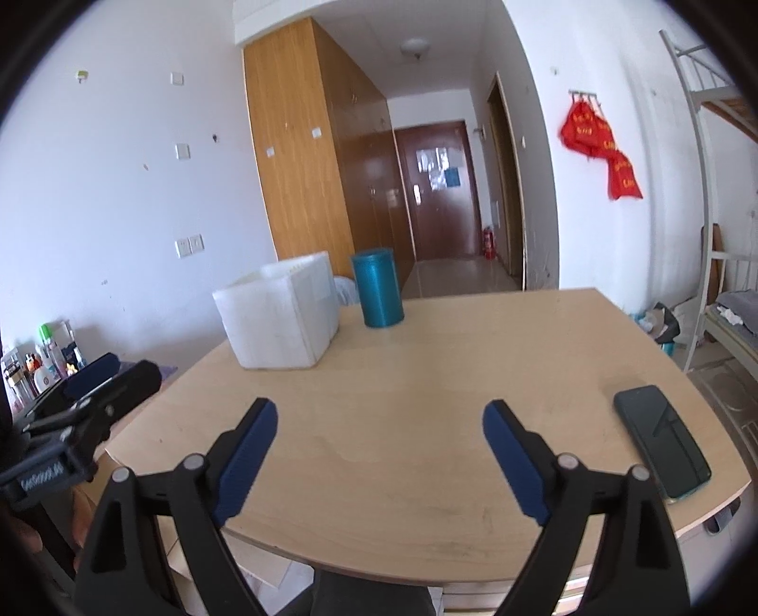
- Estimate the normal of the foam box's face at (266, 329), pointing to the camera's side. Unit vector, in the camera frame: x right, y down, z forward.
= x=-0.19, y=0.39, z=-0.90
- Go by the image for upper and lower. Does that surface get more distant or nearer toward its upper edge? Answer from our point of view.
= nearer
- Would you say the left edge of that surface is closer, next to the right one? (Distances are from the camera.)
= no
